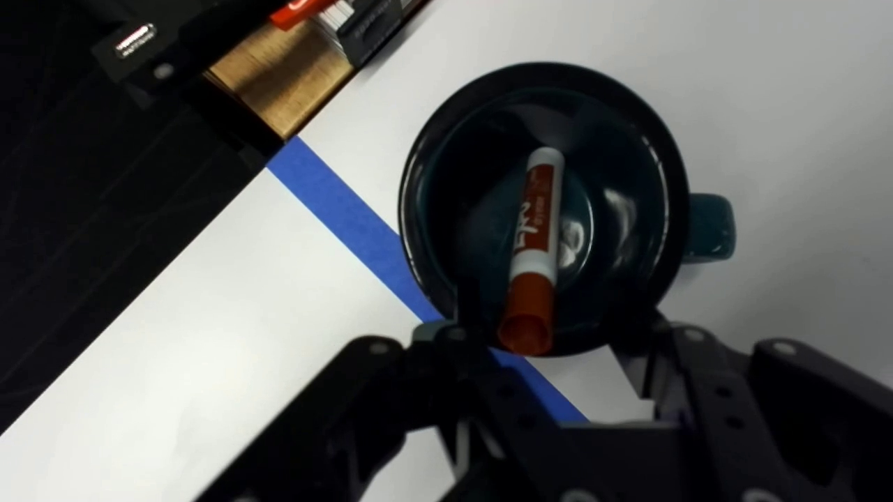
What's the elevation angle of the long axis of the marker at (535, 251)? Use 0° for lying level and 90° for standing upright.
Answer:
47°
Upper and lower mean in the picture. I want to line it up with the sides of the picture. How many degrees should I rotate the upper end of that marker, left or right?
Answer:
turn it left by 6°
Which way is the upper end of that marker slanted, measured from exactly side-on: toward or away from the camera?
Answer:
away from the camera
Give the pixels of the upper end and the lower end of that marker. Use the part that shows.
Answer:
(546, 147) and (525, 355)
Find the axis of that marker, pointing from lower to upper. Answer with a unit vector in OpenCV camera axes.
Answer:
x=0.20, y=-0.62, z=0.76
